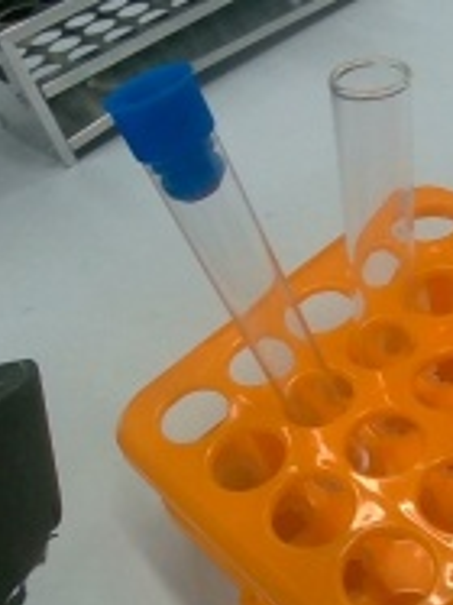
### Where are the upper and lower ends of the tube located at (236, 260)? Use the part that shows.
(141, 75) and (320, 424)

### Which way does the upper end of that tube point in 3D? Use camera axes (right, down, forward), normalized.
[-0.39, -0.70, -0.60]

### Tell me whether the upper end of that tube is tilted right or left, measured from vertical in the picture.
Left.

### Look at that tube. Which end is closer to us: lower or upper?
Upper.

